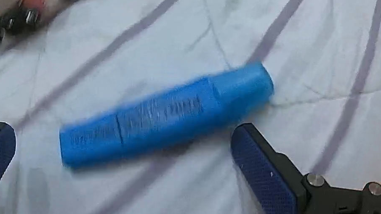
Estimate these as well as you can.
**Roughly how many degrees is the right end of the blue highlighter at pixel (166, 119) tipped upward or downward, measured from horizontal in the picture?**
Upward by 19 degrees

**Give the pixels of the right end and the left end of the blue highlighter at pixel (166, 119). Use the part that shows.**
(271, 78) and (58, 151)

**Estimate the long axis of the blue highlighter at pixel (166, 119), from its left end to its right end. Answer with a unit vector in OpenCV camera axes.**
(0.94, -0.33, 0.09)

